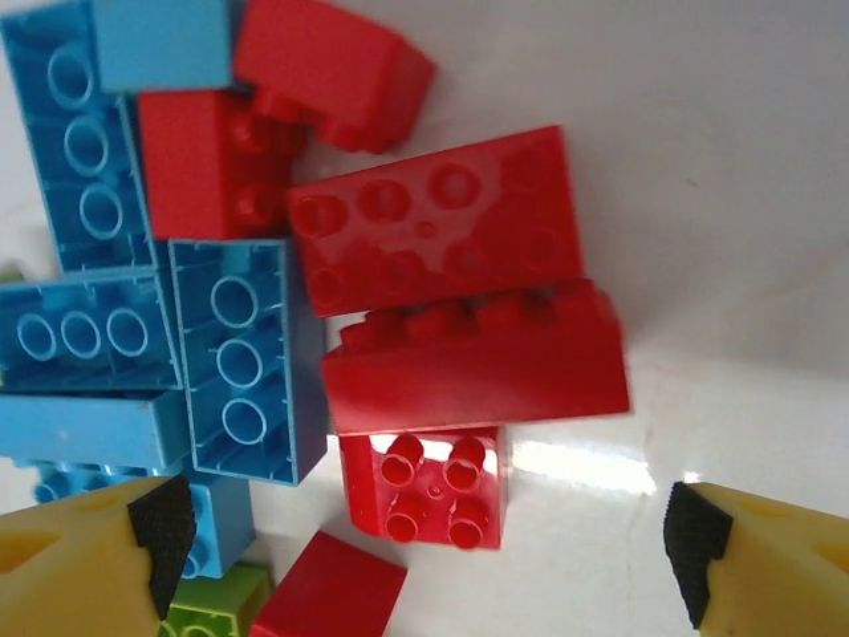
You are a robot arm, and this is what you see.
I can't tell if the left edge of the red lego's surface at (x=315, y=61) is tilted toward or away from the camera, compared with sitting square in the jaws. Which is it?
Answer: Away
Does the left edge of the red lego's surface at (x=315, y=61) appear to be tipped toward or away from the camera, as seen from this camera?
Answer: Away
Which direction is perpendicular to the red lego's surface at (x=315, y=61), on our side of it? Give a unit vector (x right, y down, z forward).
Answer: x=-0.22, y=0.24, z=-0.95
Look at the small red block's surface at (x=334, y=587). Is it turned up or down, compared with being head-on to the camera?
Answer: Up
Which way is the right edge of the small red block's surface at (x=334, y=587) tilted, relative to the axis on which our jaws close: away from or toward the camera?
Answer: Away
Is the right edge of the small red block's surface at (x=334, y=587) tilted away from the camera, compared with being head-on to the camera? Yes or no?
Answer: Yes
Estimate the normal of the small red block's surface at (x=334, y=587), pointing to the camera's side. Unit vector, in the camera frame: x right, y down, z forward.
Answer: x=0.28, y=-0.90, z=-0.33
